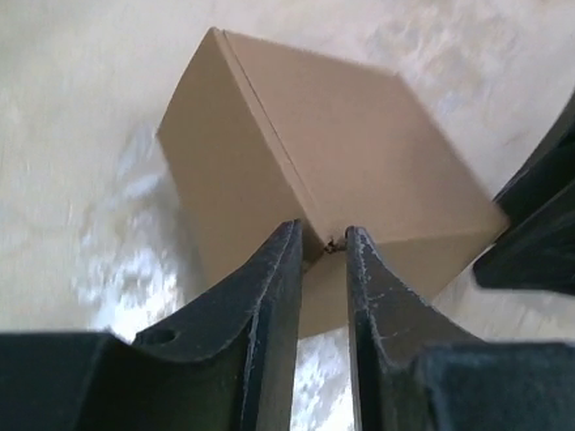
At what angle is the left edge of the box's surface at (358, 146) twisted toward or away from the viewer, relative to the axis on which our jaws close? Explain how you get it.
Normal (right, down, forward): x=0.45, y=-0.56, z=-0.69
Line between the fingertips: x=0.99, y=0.01, z=-0.11
Result: 31 deg toward the viewer
